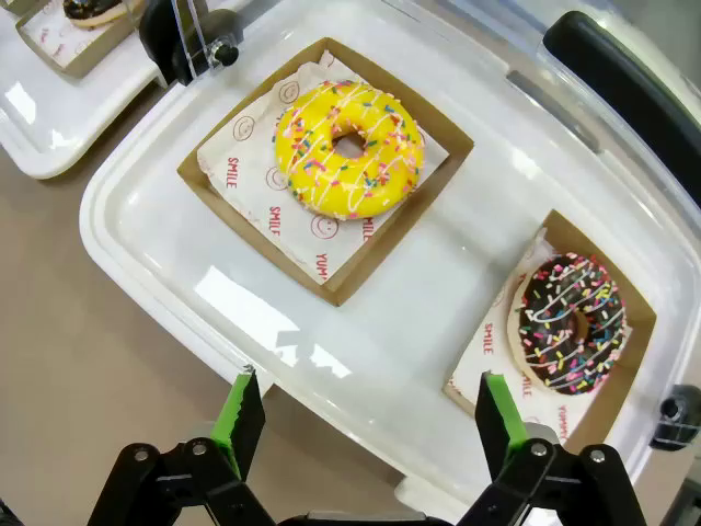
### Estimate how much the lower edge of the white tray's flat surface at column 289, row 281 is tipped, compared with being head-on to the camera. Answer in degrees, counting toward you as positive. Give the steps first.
Normal (right, down, forward): x=0.13, y=-0.17, z=-0.98
Result: 7

